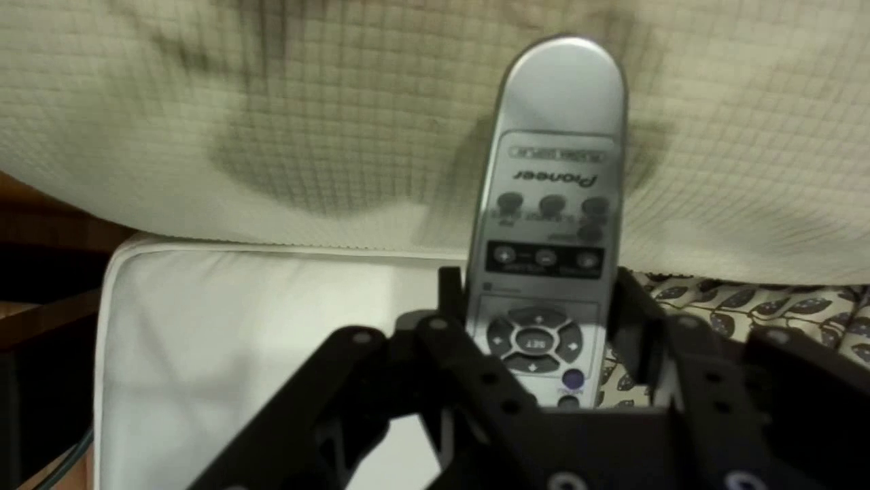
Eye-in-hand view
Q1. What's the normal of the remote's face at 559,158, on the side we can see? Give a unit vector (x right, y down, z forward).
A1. x=-0.04, y=0.14, z=-0.99

